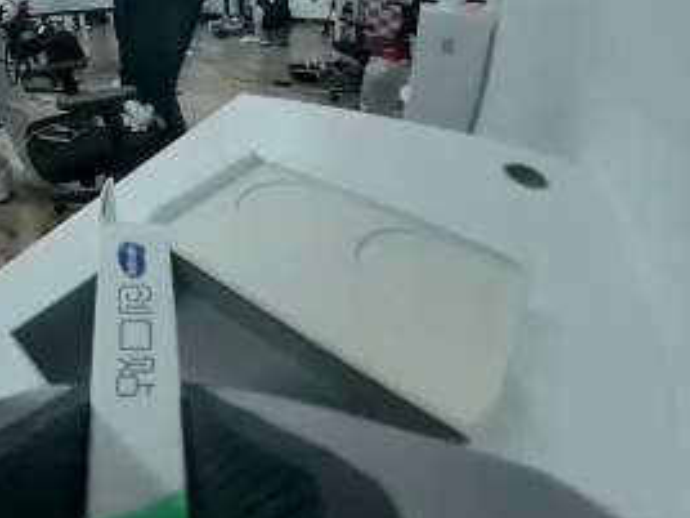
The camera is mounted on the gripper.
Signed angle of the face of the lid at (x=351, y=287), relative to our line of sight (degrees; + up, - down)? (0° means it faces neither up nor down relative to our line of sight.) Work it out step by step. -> Normal (right, down, forward): x=0.17, y=-0.73, z=-0.67
Result: 44
